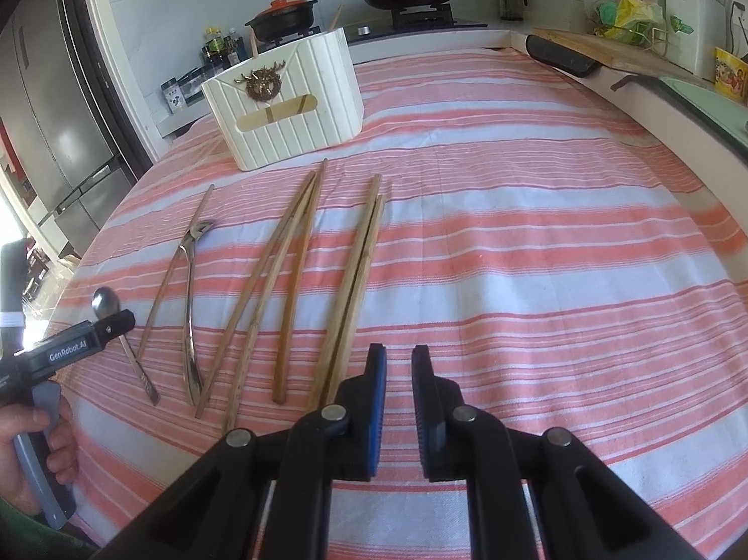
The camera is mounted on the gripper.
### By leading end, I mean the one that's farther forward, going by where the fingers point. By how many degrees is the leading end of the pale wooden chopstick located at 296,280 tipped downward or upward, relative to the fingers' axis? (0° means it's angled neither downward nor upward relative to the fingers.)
Upward by 35°

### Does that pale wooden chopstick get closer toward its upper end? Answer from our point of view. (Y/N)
N

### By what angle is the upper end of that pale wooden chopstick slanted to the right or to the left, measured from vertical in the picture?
To the right by 11°

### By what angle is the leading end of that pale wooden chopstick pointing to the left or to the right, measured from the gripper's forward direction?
To the left by 3°

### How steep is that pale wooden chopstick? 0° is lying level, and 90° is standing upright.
0°

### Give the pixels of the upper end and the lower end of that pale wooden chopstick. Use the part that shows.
326,159 and 276,403

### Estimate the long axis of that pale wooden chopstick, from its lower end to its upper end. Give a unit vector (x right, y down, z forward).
[0.01, -0.78, 0.62]

